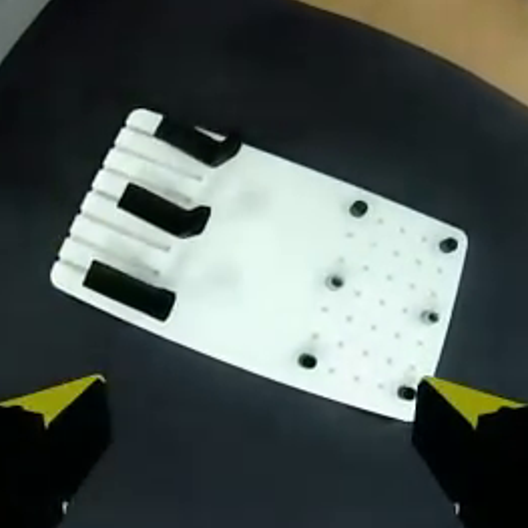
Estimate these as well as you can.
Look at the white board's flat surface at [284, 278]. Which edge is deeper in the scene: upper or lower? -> Upper
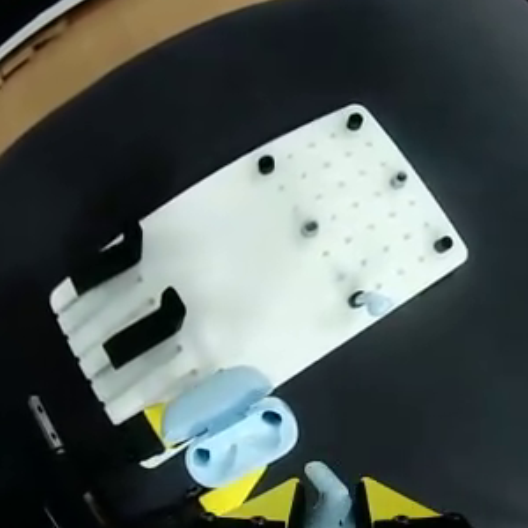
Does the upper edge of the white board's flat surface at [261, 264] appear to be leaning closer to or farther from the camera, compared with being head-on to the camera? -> Farther
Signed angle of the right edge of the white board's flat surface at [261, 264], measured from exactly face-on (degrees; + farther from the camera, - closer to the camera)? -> -3
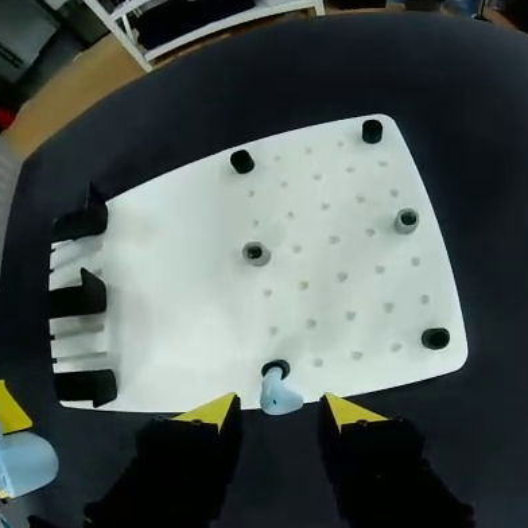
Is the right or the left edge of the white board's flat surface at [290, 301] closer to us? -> Right
